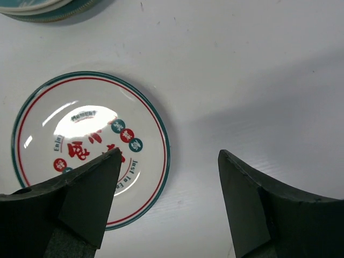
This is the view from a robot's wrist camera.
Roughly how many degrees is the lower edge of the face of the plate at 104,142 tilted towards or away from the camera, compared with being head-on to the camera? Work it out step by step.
Normal (right, down, forward): (-0.08, 0.06, -0.99)
Result: Away from the camera by 8°
